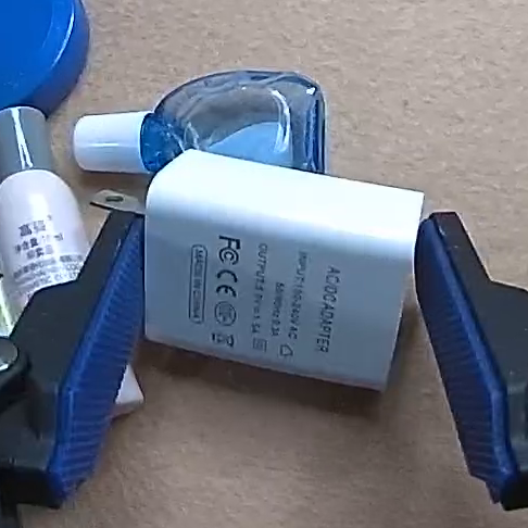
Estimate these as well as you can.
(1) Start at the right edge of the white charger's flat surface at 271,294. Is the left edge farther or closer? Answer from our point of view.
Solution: Farther.
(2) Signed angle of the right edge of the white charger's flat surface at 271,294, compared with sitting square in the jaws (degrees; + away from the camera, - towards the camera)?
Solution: -13
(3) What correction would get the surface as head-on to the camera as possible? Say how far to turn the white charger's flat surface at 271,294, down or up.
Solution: Turn it 30 degrees up.
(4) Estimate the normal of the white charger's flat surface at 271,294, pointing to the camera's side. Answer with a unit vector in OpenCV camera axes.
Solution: x=-0.24, y=0.45, z=-0.86
